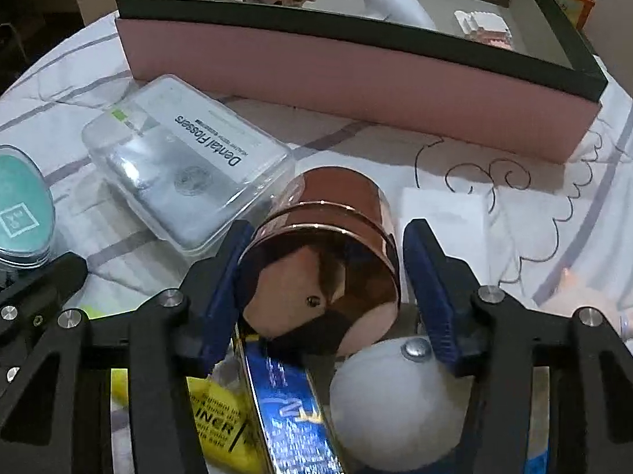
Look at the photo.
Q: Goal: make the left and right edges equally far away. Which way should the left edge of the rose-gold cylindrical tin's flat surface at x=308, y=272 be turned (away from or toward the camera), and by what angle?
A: Turn it 6 degrees toward the camera
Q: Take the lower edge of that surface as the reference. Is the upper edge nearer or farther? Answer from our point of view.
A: Nearer
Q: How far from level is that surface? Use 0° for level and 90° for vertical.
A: 49 degrees
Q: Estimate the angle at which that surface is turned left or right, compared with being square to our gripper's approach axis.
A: 3 degrees left
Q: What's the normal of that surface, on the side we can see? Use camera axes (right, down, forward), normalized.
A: x=-0.07, y=0.36, z=-0.93
